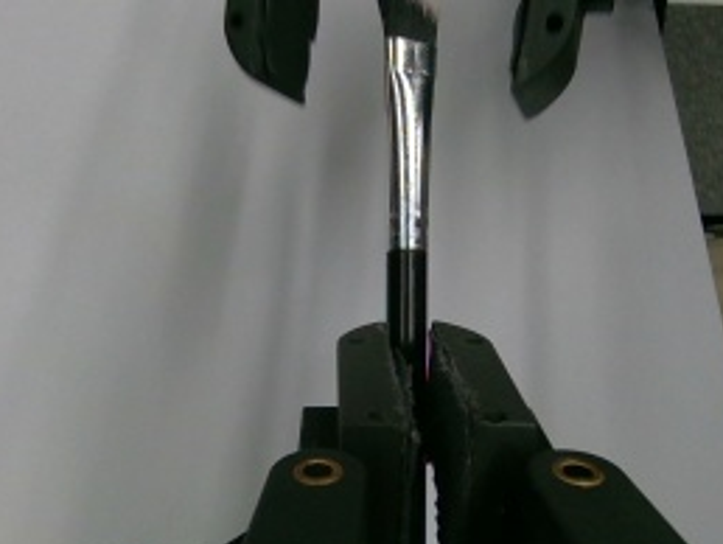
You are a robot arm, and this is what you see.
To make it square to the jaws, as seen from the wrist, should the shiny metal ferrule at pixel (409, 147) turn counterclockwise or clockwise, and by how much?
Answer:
turn it CCW by 1°
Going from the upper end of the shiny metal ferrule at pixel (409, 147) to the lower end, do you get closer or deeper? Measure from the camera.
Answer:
closer
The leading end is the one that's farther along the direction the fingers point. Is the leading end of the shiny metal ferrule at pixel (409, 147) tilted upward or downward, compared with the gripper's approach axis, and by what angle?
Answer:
up by 70°
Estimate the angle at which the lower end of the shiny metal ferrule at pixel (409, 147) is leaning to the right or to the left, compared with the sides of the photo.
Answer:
left by 1°
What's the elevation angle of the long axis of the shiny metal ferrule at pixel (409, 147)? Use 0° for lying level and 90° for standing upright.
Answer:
23°
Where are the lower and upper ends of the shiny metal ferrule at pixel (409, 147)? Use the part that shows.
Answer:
(408, 248) and (411, 37)
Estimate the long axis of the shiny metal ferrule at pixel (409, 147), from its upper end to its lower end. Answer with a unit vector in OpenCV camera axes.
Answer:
[-0.01, 0.99, -0.13]
